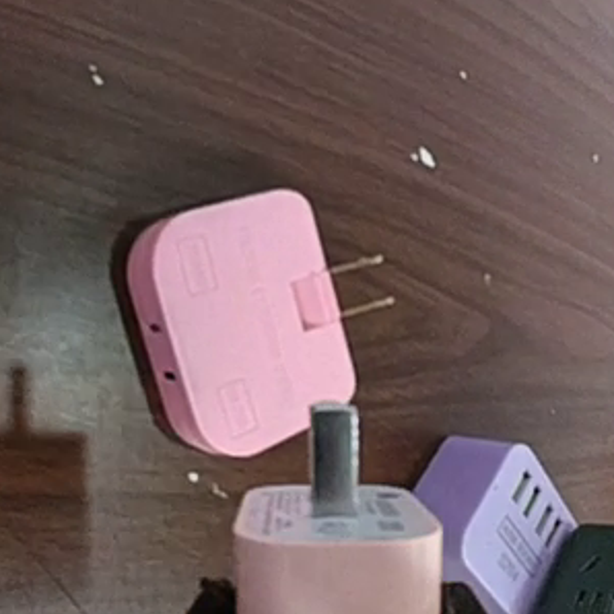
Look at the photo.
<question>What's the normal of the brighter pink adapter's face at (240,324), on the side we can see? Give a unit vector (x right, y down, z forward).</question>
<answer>[0.63, -0.05, -0.78]</answer>
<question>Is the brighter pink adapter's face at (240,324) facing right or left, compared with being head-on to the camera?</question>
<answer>right</answer>
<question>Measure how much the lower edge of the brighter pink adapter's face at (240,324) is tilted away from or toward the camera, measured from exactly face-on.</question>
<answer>2 degrees toward the camera</answer>
